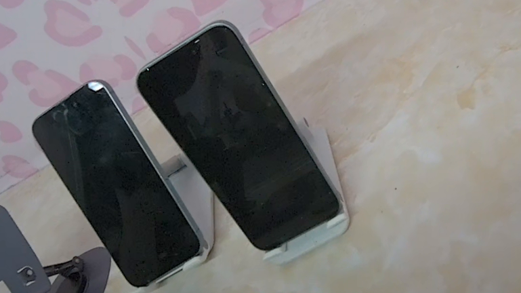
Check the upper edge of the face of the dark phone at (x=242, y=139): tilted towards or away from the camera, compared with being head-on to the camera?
Towards the camera

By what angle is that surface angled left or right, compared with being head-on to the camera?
Left by 8°

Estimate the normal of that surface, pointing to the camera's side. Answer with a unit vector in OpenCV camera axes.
x=-0.09, y=0.45, z=-0.89

